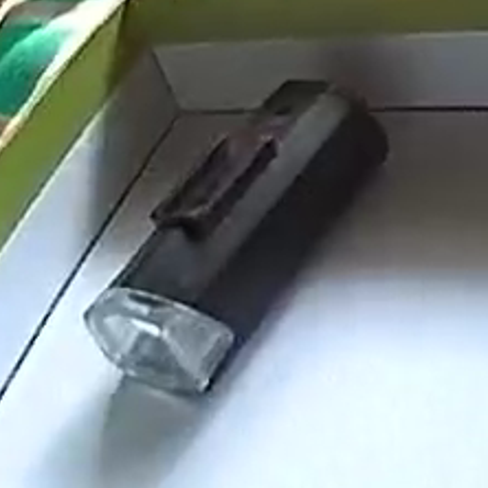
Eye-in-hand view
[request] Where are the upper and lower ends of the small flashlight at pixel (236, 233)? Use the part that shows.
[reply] (348, 92) and (128, 378)
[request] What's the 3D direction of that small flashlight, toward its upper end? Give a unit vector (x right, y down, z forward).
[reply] x=0.56, y=-0.71, z=0.42
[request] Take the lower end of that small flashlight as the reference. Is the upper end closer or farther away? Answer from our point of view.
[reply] farther away
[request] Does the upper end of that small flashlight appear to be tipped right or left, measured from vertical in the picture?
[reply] right
